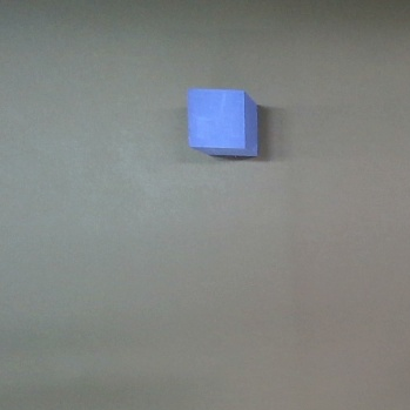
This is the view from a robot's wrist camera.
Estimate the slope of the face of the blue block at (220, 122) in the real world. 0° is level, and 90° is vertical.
1 deg
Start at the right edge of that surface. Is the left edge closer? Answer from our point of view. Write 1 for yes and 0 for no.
0
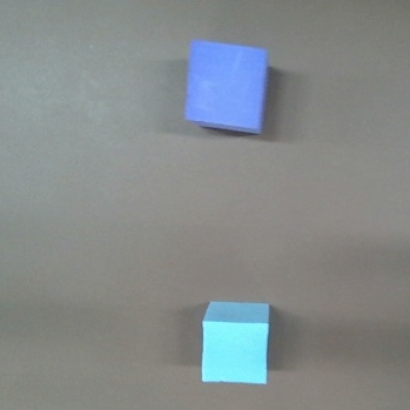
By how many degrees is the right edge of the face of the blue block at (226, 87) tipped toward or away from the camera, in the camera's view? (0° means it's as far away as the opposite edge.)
toward the camera by 5 deg
